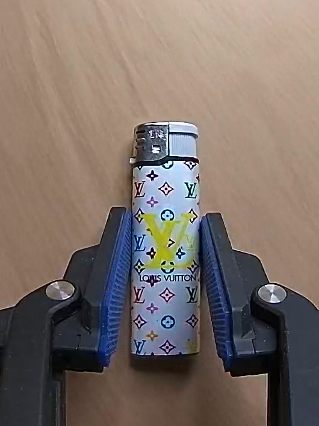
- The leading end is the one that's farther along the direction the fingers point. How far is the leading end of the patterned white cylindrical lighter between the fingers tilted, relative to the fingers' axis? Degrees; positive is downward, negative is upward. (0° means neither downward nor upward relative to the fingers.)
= -51
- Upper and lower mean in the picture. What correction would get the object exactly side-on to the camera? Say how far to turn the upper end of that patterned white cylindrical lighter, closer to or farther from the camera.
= turn it closer to the camera by 6°
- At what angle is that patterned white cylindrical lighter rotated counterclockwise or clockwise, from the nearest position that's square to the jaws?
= 0°
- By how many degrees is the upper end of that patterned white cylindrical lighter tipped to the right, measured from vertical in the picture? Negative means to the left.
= 0
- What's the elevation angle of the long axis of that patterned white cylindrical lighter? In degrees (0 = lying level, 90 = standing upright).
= 1°
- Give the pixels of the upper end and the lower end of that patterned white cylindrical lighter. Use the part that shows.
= (166, 121) and (165, 356)
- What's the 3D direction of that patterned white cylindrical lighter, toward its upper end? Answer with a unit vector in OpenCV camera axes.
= x=0.01, y=-0.99, z=0.16
